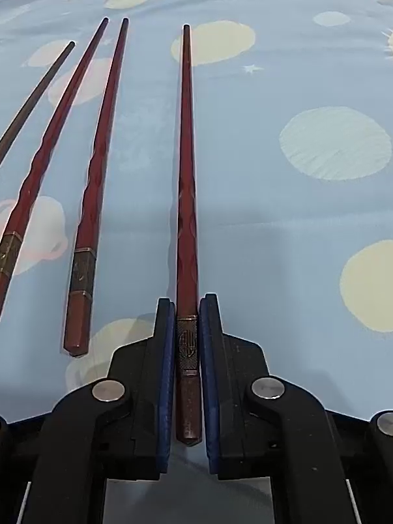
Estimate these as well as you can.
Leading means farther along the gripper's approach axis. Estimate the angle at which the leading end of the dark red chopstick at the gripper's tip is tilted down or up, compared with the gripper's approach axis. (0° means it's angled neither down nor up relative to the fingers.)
36° up
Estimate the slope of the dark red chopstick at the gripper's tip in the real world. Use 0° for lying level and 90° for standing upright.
1°
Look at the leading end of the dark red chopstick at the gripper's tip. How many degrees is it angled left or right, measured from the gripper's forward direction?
1° left
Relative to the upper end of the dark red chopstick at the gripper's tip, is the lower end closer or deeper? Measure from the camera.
closer
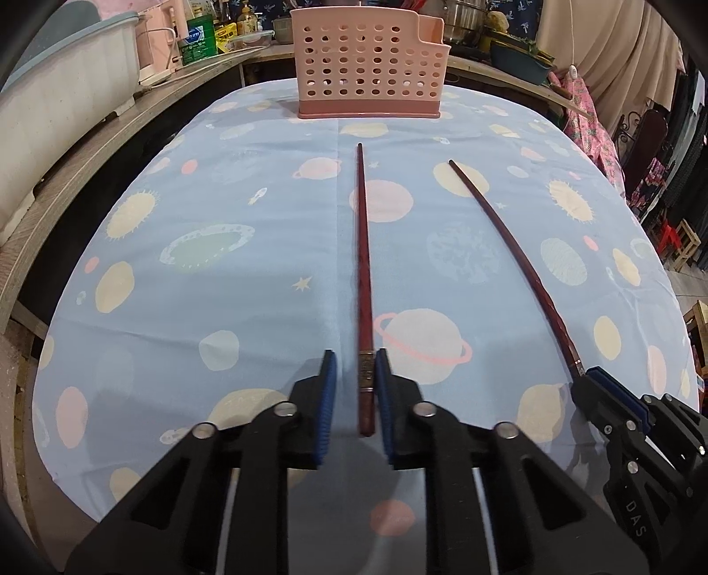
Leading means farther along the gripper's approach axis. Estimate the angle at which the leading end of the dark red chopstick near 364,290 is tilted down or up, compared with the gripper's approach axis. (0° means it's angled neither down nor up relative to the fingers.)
42° up
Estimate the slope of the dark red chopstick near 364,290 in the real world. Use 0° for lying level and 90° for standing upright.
0°
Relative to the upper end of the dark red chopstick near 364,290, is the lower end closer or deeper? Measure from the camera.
closer
